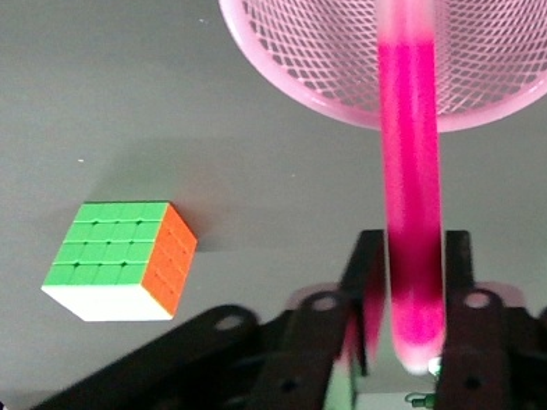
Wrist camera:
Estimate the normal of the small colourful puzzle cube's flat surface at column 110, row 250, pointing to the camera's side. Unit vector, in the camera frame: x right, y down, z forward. [-0.23, -0.50, -0.83]
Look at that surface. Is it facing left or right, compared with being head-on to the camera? left
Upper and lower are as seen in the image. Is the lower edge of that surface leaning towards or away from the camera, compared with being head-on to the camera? towards
